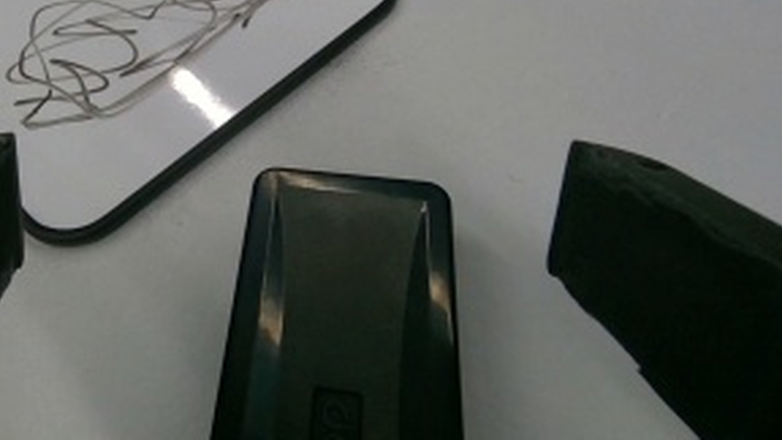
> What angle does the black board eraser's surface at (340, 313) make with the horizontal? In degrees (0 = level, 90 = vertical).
1°
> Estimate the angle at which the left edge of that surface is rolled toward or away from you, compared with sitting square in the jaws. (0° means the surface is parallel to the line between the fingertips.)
5° away
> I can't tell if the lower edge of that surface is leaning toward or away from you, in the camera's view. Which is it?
toward
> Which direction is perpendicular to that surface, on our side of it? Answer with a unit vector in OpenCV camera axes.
[0.15, -0.42, -0.89]
